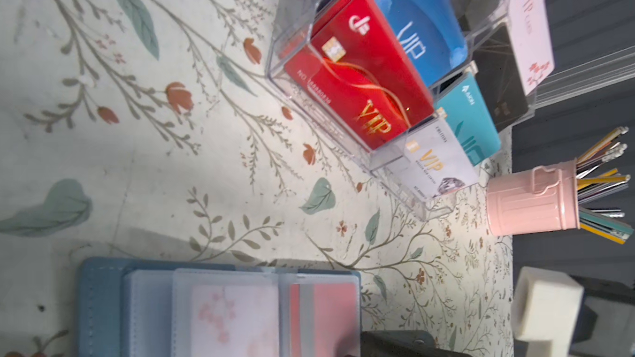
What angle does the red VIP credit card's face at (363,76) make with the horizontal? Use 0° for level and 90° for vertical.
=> 75°
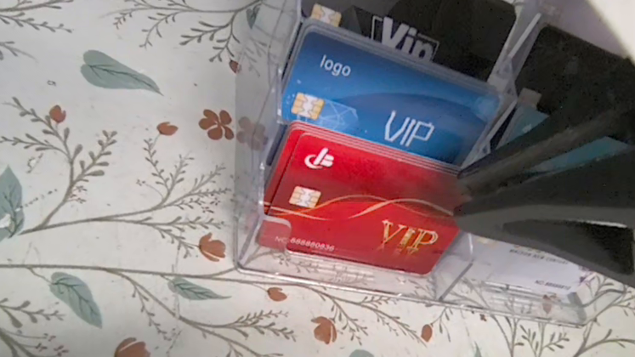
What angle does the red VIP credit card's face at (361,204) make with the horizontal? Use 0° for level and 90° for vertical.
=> 75°
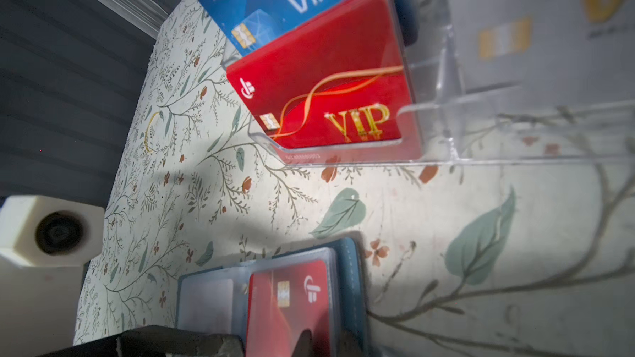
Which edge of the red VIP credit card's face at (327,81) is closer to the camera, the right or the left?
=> right
